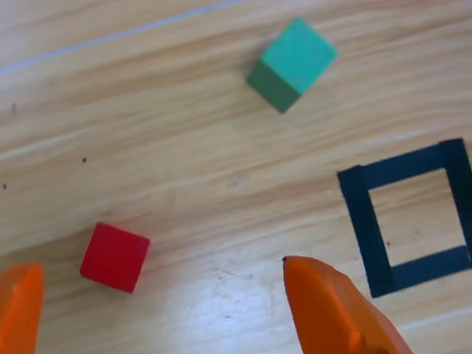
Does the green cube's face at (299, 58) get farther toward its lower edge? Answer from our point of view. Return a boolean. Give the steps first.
Normal (right, down, forward): x=0.20, y=-0.18, z=-0.96
Result: false
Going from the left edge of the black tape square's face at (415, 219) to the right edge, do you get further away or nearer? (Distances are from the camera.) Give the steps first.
Normal (right, down, forward): x=0.20, y=-0.18, z=-0.96
Result: further away
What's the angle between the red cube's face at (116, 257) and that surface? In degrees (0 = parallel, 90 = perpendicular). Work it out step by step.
Normal (right, down, forward): x=0.17, y=0.00, z=-0.99
Other normal: x=0.20, y=-0.18, z=-0.96
Result: 10 deg
